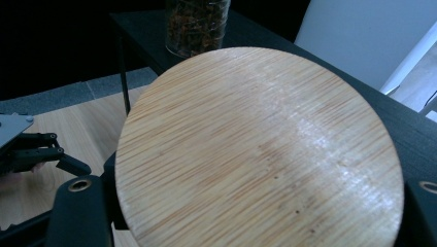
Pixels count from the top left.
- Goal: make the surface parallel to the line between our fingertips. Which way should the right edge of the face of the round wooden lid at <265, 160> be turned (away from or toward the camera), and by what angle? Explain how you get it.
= Normal (right, down, forward): x=0.02, y=-0.50, z=-0.86
Line between the fingertips: x=1.00, y=0.01, z=0.01
Result: turn it 1 degree toward the camera
